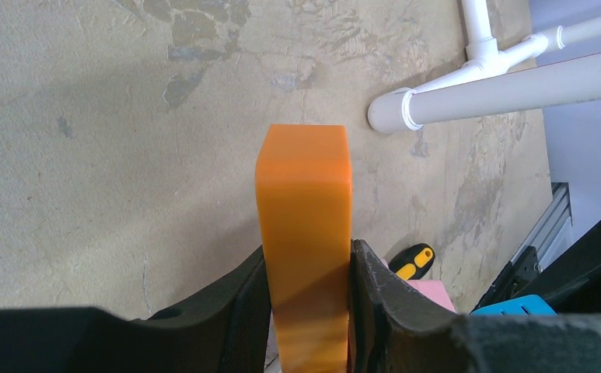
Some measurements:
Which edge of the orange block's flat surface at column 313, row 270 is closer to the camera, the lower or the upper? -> Upper
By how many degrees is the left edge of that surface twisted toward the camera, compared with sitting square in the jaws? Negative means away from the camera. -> 3
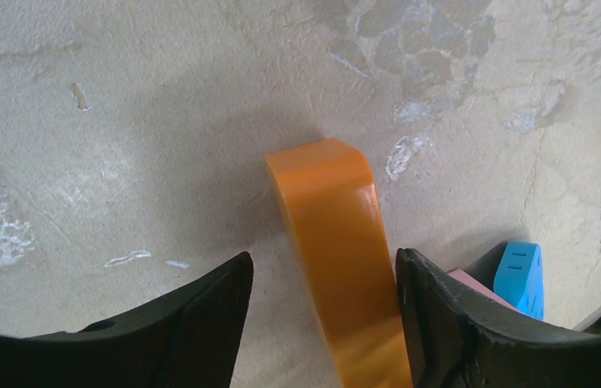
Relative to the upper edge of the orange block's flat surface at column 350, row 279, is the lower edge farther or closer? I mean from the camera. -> Farther
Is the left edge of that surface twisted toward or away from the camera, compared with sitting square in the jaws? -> Toward
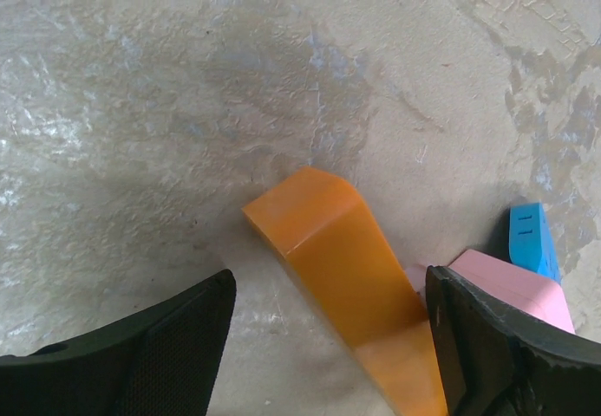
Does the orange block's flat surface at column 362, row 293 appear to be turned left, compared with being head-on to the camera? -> No
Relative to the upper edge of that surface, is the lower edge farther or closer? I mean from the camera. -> Farther
